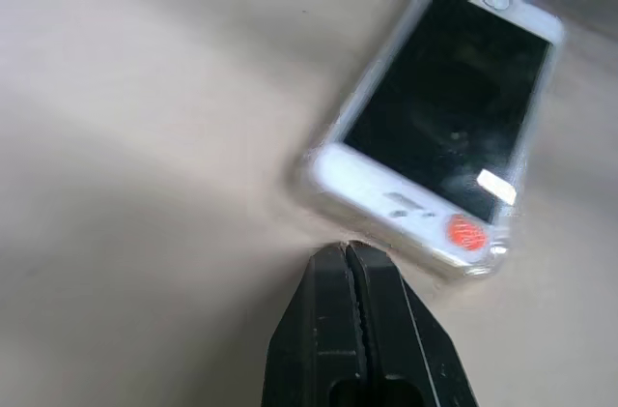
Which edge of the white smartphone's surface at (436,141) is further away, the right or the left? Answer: The right edge
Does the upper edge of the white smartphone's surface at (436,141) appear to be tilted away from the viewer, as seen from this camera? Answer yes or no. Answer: Yes
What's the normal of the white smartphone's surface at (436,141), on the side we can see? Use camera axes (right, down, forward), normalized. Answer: (0.17, -0.42, -0.89)
